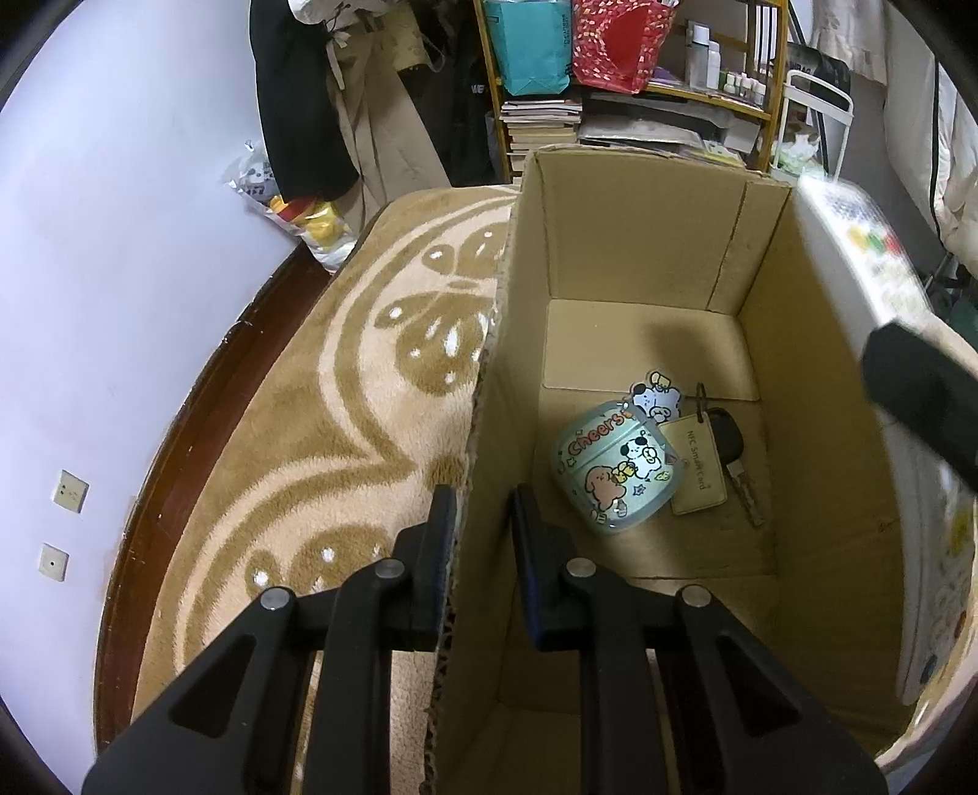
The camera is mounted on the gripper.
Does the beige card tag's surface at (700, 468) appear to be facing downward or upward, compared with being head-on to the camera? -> Upward
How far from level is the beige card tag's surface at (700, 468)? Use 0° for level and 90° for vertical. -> 5°
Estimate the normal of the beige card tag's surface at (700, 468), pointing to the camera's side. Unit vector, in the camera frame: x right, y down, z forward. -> [-0.20, -0.46, -0.86]
